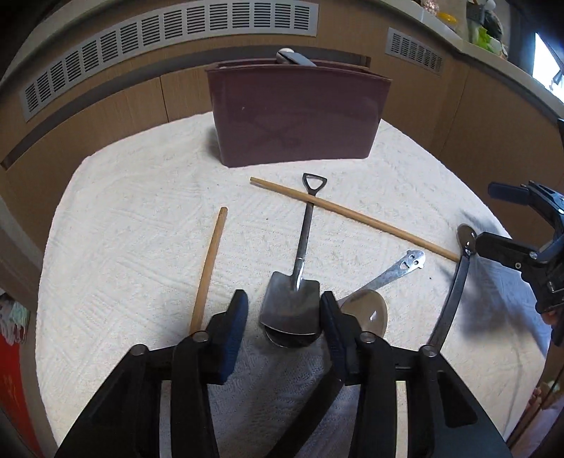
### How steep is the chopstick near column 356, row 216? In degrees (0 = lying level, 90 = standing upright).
0°

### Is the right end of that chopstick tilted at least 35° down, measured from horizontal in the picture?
no

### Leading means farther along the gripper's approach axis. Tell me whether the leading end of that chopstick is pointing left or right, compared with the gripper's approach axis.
left

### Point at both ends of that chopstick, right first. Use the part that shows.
column 458, row 260 and column 249, row 180

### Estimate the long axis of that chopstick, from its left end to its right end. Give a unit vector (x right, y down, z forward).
(0.91, 0.34, -0.24)

